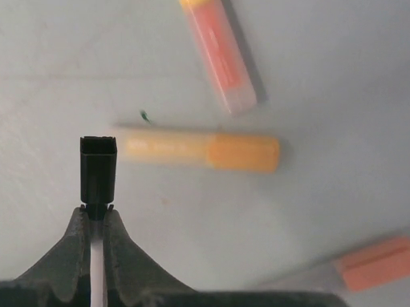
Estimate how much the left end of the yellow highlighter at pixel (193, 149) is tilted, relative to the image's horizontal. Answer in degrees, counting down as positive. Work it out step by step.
Ends: left (115, 144); right (279, 155)
Result: -4
